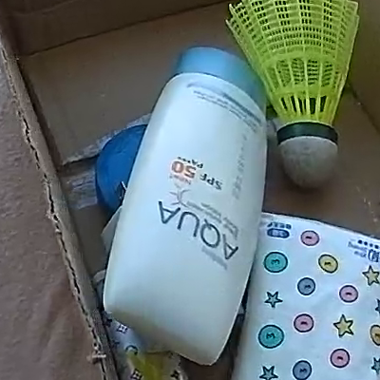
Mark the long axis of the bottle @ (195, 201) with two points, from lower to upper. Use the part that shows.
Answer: (162, 352) and (215, 49)
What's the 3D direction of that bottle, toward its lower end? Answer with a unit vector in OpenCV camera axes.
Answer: [-0.14, 0.68, -0.72]
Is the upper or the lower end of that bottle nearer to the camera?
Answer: The lower end.
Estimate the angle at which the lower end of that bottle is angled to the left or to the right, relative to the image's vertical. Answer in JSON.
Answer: {"direction": "left", "degrees": 10}
